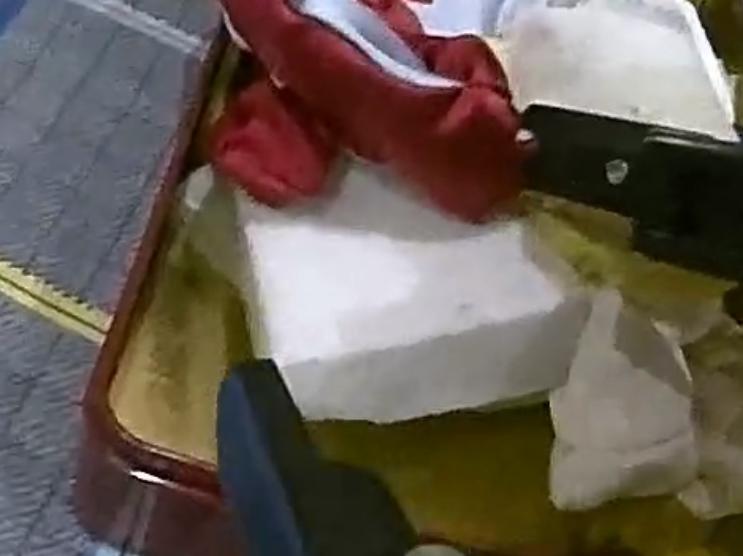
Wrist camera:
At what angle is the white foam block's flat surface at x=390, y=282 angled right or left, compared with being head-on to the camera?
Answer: Right by 3 degrees
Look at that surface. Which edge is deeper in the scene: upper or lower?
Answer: Upper
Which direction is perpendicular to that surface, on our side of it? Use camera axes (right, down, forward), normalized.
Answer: (0.04, -0.38, -0.93)
